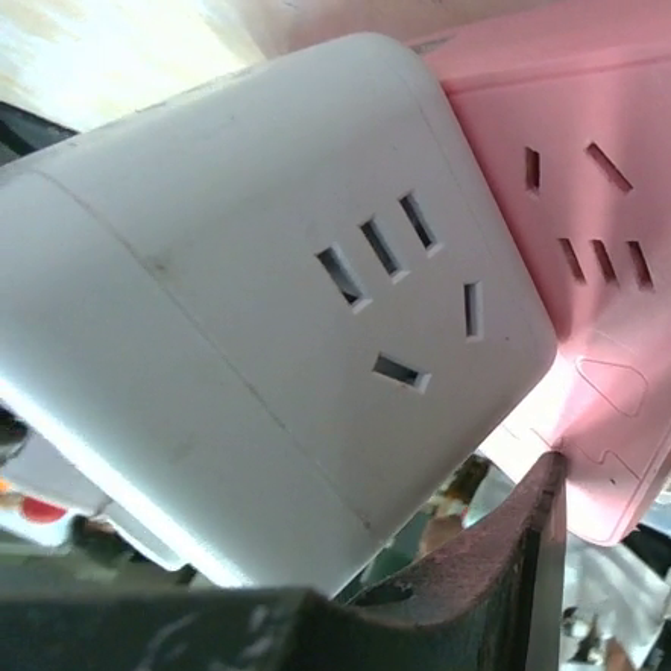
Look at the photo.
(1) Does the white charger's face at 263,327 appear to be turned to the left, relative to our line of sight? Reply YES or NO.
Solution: NO
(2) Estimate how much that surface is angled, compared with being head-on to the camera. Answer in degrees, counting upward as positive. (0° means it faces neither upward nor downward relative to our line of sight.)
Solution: -6
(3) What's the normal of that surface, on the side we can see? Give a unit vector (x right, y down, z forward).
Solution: (0.43, 0.11, -0.90)
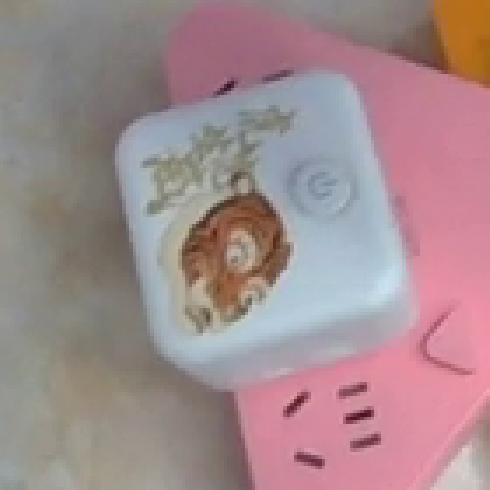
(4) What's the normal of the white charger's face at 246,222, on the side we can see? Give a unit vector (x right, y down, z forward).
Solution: (-0.14, -0.19, -0.97)
